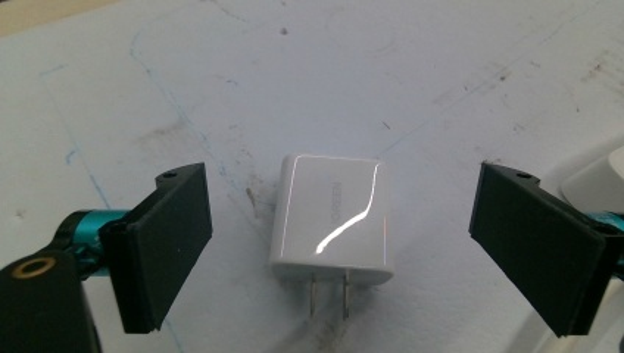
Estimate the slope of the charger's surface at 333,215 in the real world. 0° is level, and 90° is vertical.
2 deg.
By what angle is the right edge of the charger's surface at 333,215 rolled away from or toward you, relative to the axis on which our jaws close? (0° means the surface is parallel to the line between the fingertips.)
2 deg away from me.
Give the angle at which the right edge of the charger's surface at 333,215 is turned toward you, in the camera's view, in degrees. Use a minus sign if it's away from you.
-6
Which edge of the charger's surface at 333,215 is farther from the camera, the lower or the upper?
The upper edge.
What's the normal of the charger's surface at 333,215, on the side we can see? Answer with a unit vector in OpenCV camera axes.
(0.03, -0.53, -0.85)
